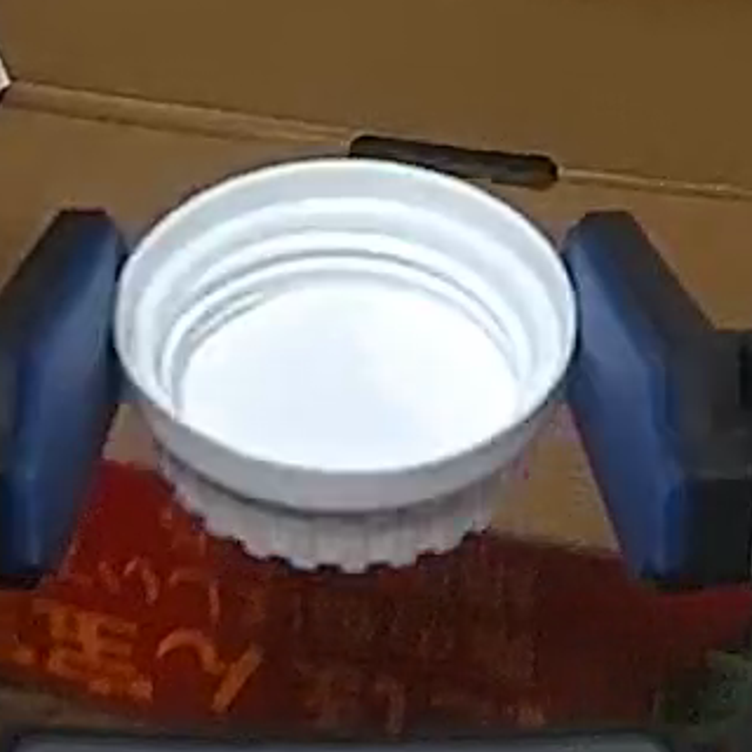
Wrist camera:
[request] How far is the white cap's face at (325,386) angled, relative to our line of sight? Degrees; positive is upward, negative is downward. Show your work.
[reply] Normal (right, down, forward): x=-0.03, y=-0.61, z=-0.79
Result: 37
